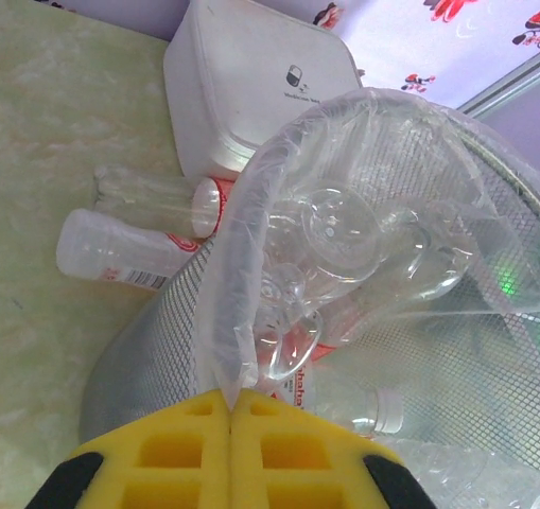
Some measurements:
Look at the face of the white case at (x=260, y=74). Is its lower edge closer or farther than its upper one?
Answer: Closer
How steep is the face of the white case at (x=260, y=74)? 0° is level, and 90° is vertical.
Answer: 1°
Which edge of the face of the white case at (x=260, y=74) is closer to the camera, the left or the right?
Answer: Left
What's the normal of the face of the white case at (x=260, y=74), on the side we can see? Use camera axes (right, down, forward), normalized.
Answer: [0.57, -0.34, -0.75]
